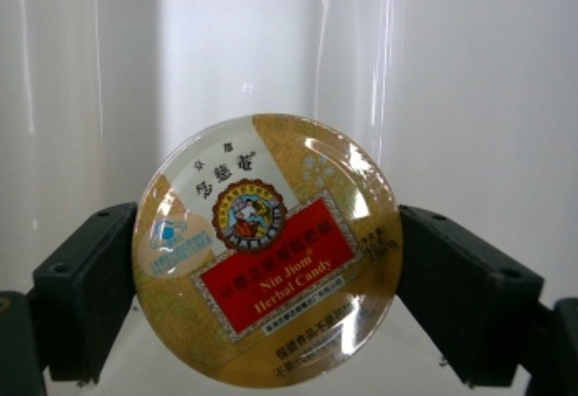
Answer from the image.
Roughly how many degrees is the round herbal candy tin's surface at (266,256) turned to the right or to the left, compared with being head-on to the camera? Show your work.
Normal (right, down, forward): (0.21, 0.06, -0.98)
Result: 8° to the right.

